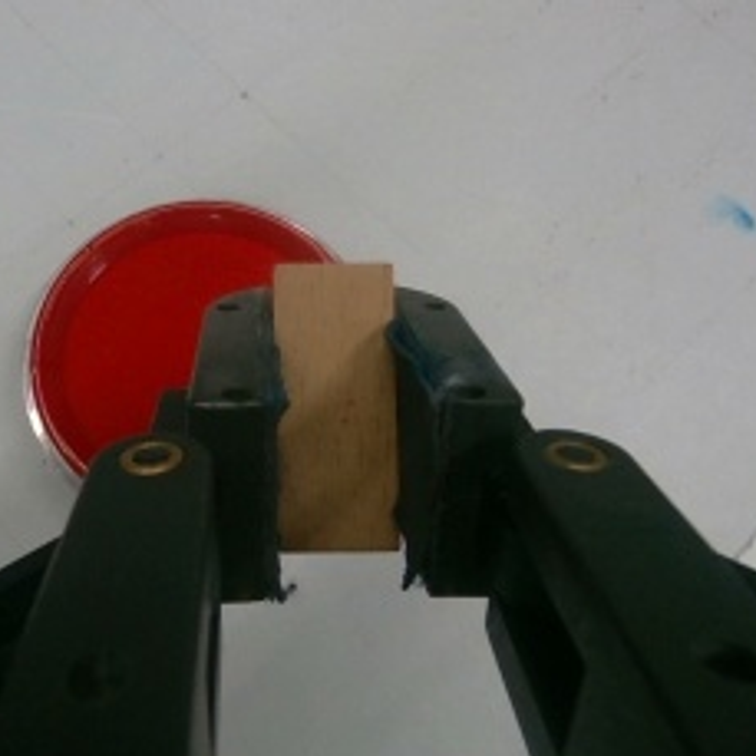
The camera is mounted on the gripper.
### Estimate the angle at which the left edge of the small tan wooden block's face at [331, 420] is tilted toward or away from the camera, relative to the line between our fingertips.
0°

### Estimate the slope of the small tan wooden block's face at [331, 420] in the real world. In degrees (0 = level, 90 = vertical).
16°

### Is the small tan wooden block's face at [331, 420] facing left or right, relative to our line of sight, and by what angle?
4° right

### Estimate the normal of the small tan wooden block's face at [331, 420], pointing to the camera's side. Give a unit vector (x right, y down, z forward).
x=0.13, y=-0.04, z=-0.99

